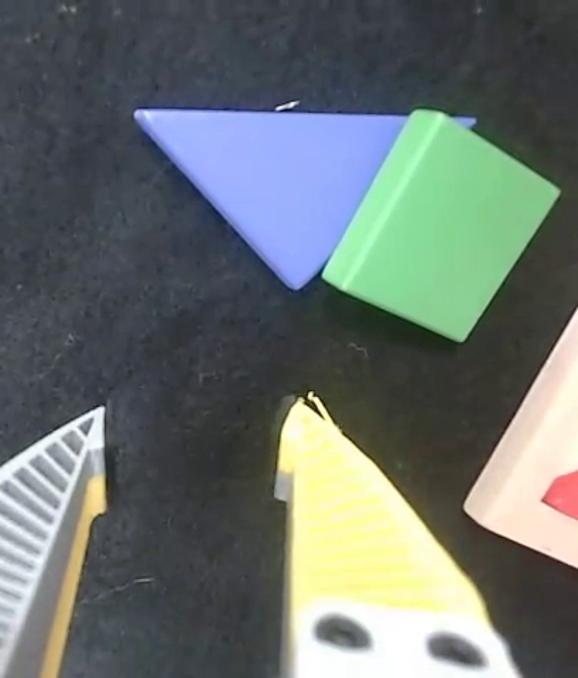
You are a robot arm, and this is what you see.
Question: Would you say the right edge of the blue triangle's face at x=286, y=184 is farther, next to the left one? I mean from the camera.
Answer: Yes

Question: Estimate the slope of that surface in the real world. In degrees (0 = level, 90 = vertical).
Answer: 2°

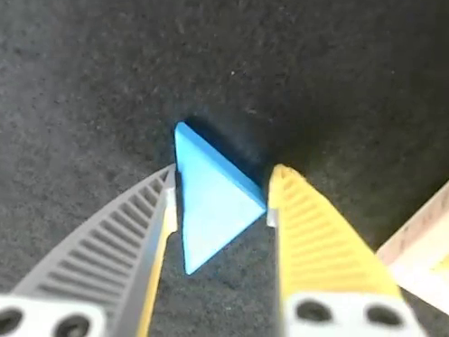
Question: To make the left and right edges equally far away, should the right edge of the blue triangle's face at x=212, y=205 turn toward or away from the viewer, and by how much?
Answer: Turn it 4° away from the viewer

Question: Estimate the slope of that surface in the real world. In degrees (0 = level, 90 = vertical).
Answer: 0°

